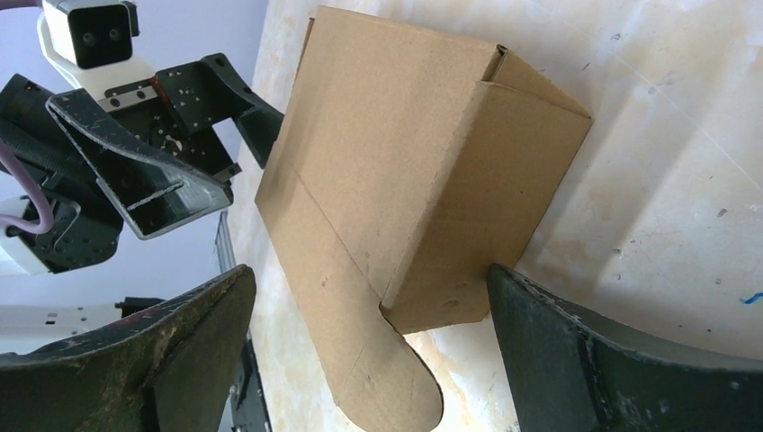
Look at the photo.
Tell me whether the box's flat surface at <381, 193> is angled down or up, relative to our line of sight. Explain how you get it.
Normal (right, down, forward): x=-0.84, y=-0.12, z=-0.54
Result: Up

